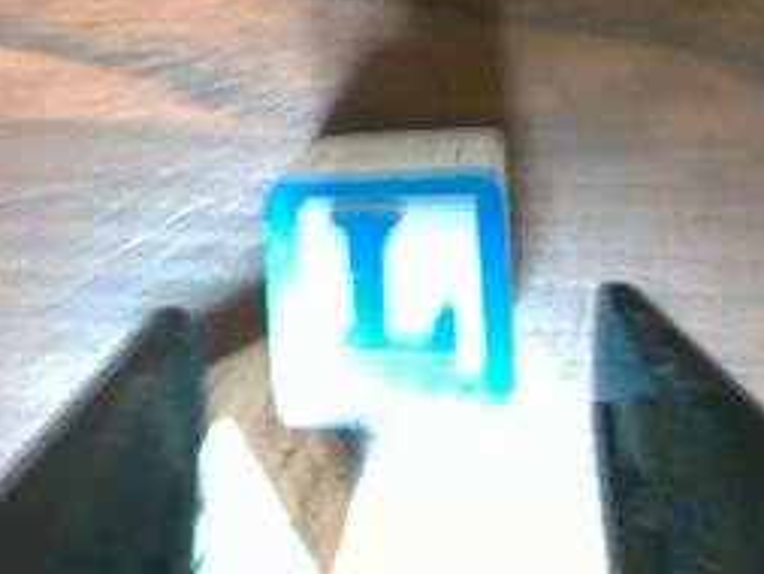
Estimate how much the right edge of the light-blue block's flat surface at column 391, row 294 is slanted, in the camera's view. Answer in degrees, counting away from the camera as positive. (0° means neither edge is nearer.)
-6
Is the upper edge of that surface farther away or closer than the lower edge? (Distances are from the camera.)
Closer.
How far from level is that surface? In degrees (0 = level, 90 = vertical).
1 deg.
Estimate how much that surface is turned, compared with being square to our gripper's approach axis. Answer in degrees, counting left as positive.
6
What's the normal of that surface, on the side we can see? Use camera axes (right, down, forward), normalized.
[-0.10, 0.31, -0.95]
